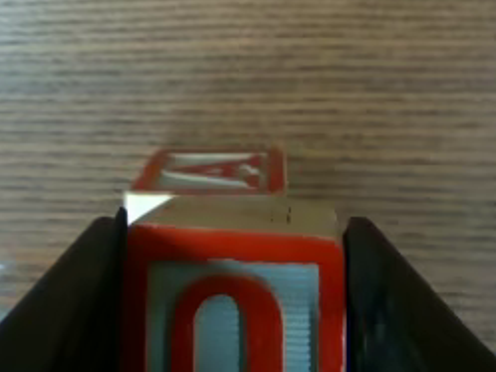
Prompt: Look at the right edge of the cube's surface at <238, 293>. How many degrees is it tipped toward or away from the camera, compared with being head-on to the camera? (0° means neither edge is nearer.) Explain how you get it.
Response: Normal (right, down, forward): [0.01, 0.30, -0.95]
Result: Toward by 1°

